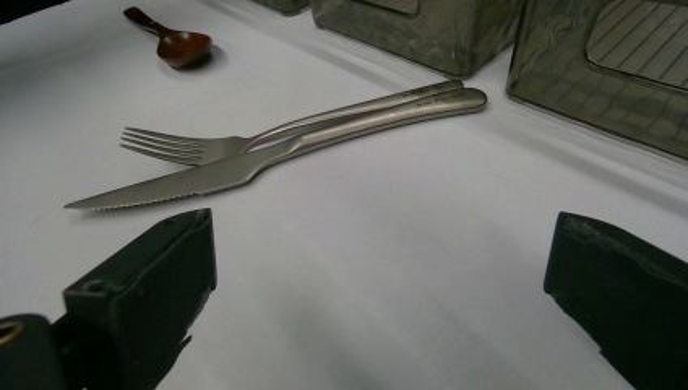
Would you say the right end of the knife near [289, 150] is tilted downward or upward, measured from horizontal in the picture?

Upward

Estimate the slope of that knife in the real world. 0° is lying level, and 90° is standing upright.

0°

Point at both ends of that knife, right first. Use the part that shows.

[484, 89] and [70, 219]

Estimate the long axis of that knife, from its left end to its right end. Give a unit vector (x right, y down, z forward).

(0.95, -0.31, 0.08)

